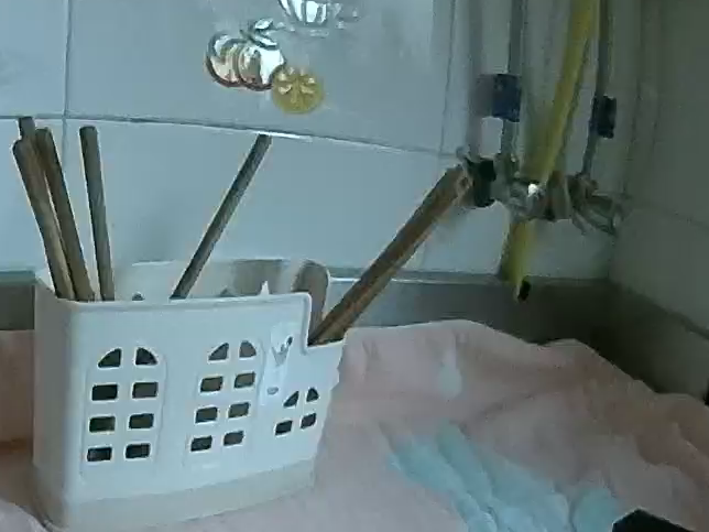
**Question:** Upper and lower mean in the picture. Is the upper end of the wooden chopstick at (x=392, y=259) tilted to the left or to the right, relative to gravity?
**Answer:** to the right

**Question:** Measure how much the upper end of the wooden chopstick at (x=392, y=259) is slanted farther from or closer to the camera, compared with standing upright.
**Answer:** 0 degrees

